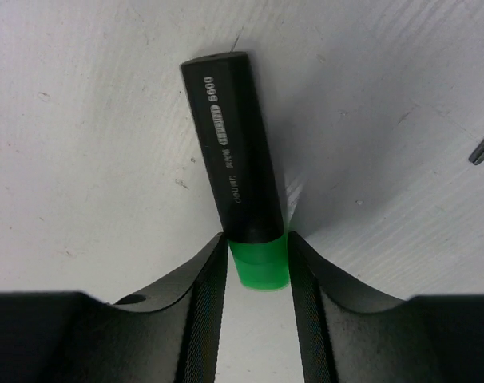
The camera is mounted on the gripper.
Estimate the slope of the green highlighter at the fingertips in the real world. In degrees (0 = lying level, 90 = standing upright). 4°
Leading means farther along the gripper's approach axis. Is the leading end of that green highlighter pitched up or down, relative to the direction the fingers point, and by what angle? 70° up
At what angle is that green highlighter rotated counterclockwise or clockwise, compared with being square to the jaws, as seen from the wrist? 10° counterclockwise
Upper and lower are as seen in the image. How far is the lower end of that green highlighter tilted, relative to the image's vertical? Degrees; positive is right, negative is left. 12
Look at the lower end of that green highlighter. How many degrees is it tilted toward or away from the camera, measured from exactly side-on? 30° away
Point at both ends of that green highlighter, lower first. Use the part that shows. (267, 292) and (215, 54)
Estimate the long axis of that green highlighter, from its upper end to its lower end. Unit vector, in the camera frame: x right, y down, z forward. x=0.19, y=0.86, z=0.48
